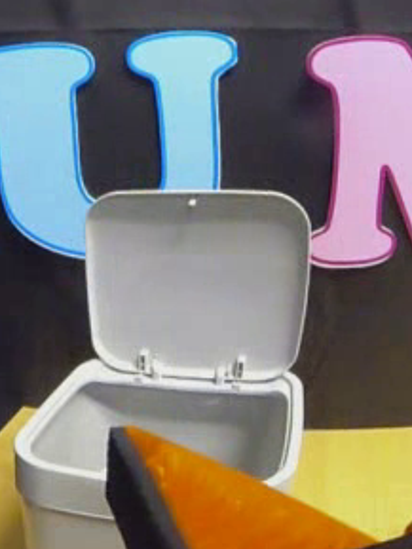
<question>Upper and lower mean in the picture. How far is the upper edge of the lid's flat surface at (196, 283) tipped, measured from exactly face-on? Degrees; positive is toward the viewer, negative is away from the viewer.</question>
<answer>26</answer>
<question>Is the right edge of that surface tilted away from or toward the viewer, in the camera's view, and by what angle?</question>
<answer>8 degrees toward</answer>
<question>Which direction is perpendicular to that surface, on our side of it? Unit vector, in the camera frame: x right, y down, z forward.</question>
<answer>x=-0.11, y=0.42, z=-0.90</answer>
